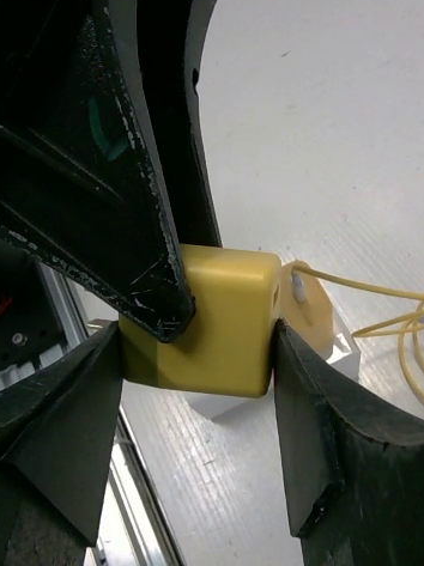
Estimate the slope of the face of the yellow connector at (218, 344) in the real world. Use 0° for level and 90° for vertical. 44 degrees
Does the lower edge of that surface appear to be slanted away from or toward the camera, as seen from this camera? away from the camera
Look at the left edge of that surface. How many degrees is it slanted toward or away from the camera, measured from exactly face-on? 8 degrees away from the camera
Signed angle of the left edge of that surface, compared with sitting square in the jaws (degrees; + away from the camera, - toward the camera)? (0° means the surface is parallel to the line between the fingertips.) 7
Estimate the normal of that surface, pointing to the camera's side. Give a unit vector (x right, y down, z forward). [-0.14, 0.32, -0.94]
